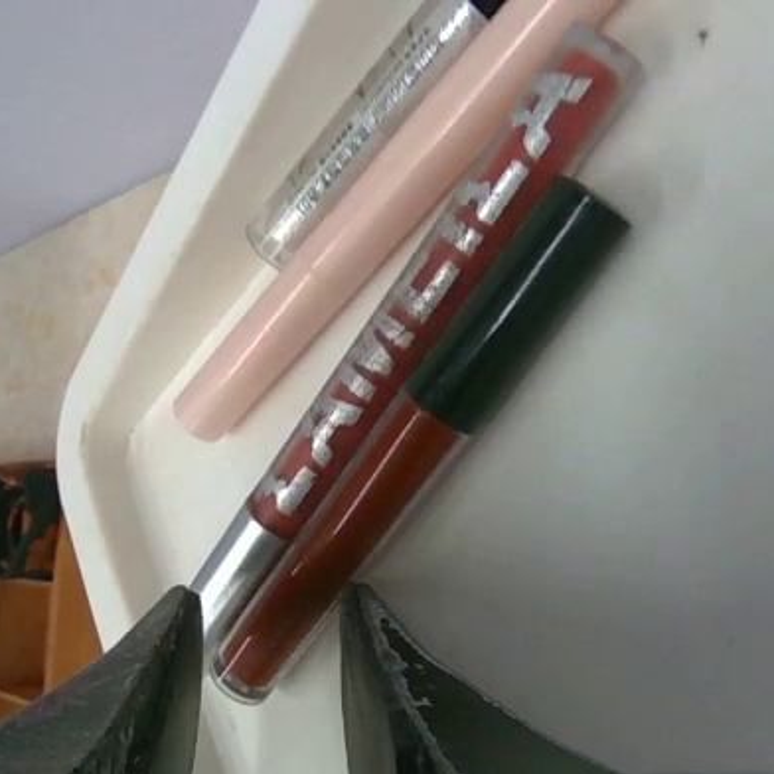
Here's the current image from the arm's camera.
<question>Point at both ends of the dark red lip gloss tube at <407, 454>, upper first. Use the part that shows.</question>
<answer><603, 202> and <222, 689></answer>
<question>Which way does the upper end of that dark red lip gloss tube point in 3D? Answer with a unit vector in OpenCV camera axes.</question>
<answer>(0.58, -0.79, -0.21)</answer>
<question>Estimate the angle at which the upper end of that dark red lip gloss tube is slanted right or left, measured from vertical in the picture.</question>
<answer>38 degrees right</answer>
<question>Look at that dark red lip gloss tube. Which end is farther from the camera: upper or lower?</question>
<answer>lower</answer>
